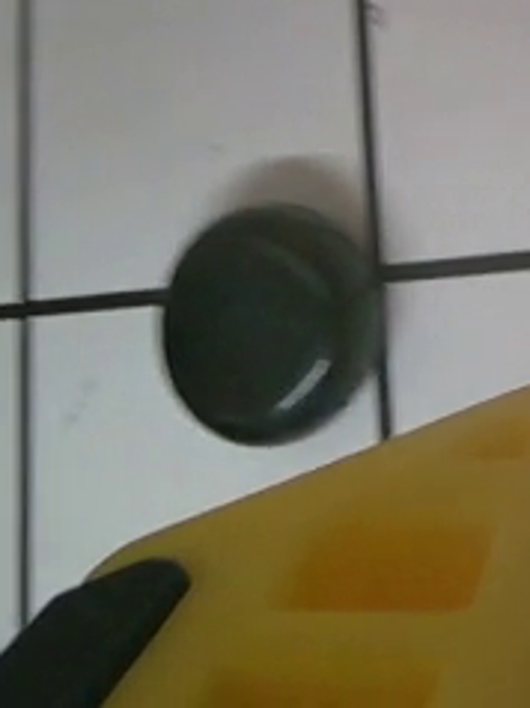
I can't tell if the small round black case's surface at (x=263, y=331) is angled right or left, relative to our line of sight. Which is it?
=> Left.
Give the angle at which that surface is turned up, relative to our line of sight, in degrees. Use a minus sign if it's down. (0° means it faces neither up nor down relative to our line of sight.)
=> -4
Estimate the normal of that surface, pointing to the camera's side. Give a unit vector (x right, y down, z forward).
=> (-0.57, 0.07, -0.82)
